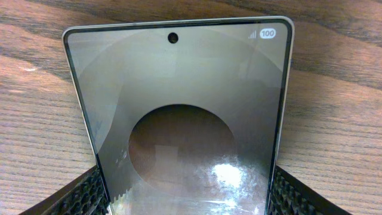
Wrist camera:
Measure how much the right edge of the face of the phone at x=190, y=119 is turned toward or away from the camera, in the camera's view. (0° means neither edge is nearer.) Toward the camera by 3 degrees
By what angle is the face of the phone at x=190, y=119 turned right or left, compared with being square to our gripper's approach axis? Left by 2 degrees
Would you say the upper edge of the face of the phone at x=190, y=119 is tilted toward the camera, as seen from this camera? Yes
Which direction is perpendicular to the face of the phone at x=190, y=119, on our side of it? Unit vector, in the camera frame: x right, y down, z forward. x=-0.05, y=0.38, z=-0.93
